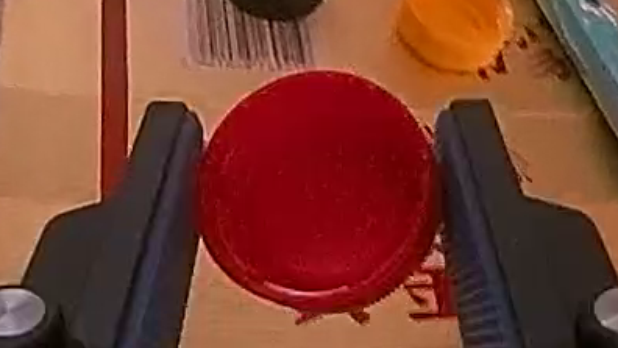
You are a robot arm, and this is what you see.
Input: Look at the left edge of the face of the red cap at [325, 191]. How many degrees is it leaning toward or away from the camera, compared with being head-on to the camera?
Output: away by 3 deg
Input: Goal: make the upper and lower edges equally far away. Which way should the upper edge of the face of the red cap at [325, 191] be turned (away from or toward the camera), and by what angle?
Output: turn it toward the camera by 6 deg
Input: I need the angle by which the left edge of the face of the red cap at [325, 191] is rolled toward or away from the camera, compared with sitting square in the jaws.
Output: away by 4 deg
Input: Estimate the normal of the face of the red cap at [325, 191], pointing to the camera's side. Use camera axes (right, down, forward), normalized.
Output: x=-0.06, y=-0.12, z=-0.99
